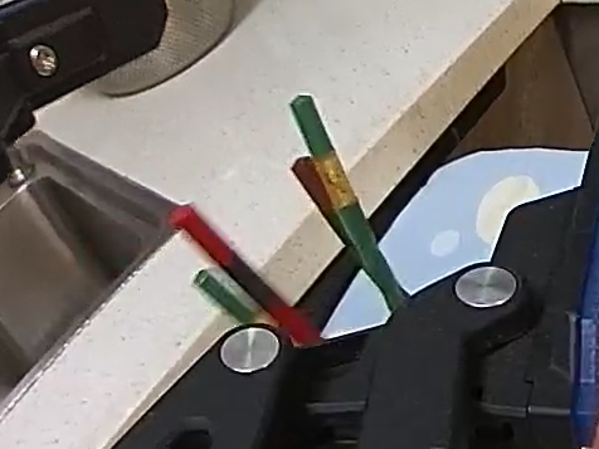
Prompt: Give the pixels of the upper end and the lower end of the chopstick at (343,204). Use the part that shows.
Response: (295,96) and (397,310)

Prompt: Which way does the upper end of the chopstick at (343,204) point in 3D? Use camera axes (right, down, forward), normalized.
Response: [-0.41, -0.87, -0.28]

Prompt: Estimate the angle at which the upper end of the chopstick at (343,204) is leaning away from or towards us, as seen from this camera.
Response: 17° towards

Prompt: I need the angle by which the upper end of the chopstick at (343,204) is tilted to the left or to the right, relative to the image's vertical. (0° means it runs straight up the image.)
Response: 25° left

